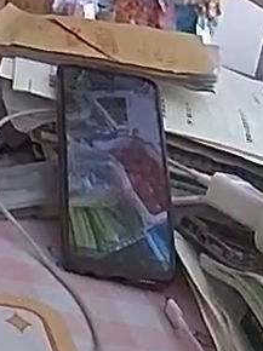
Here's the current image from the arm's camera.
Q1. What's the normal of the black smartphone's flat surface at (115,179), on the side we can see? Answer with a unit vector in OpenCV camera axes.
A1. (0.29, -0.56, -0.77)

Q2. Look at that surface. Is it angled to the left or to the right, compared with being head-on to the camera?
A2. Right

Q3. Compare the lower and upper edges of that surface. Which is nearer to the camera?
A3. Lower

